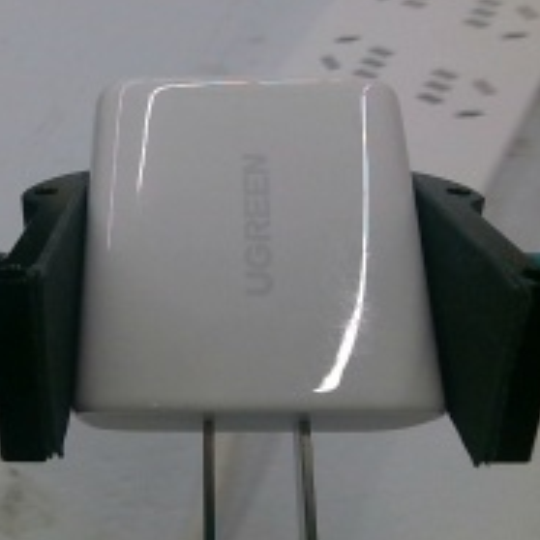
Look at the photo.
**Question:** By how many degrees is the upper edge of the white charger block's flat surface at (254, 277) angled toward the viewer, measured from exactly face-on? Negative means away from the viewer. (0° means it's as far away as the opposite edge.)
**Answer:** -13

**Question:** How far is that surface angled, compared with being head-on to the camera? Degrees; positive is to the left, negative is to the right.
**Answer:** -2

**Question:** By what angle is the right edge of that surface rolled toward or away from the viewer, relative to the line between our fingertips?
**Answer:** toward the viewer by 4°

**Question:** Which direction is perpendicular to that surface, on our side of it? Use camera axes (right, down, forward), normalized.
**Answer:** x=0.06, y=-0.24, z=-0.97

